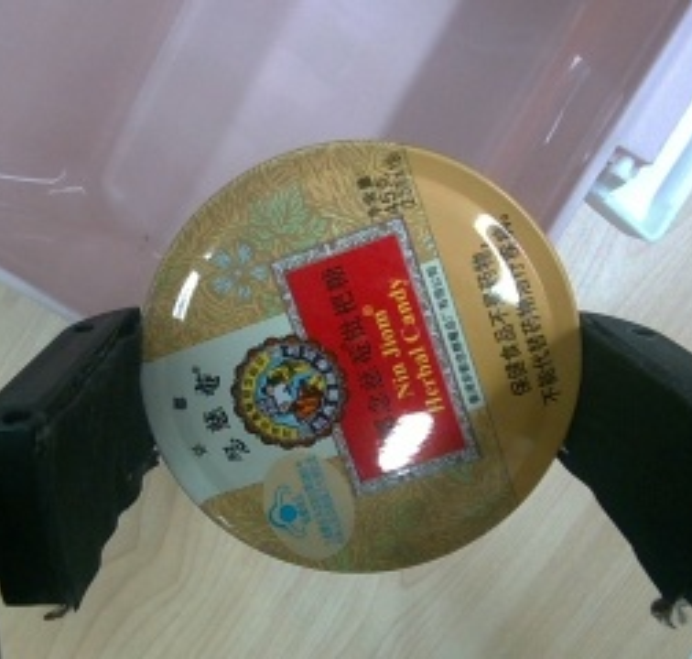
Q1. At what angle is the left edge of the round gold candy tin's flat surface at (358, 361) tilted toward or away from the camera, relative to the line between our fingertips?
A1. Away by 2°.

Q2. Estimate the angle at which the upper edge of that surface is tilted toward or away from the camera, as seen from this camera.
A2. Toward by 11°.

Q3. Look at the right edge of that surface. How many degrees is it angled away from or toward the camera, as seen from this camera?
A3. Away by 4°.

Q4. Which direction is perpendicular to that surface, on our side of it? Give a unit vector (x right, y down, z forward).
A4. x=0.05, y=0.14, z=-0.99

